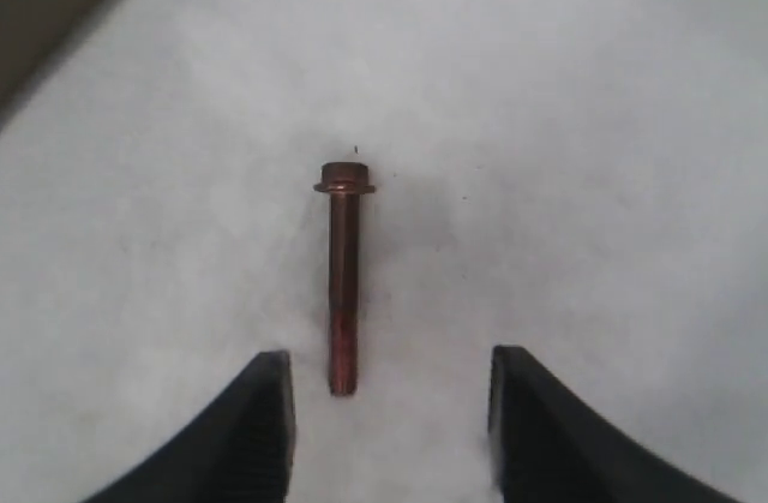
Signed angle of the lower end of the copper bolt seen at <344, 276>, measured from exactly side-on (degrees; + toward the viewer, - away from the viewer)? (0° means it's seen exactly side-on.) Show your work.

Ends: lower <340, 395>; upper <346, 162>
Axis, upper to lower (right, down, forward): x=-0.03, y=1.00, z=0.08
Result: -7

